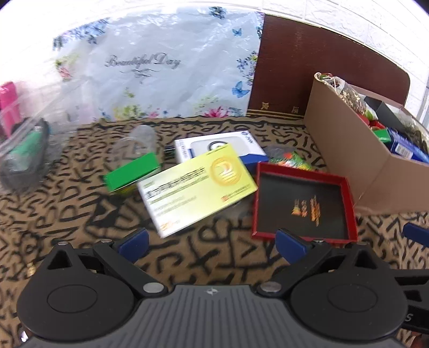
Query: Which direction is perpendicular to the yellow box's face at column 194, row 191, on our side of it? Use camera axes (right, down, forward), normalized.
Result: x=0.20, y=-0.30, z=-0.93
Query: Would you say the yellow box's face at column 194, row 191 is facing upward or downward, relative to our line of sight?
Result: Up
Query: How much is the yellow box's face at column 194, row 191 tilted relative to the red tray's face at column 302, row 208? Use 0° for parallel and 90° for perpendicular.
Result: 23 degrees
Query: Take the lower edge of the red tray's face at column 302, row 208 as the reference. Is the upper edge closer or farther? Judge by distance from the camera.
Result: Farther
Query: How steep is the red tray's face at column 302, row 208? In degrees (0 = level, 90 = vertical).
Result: 10 degrees
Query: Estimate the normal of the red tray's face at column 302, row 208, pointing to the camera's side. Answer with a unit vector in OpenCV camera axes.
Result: x=0.02, y=-0.61, z=-0.79
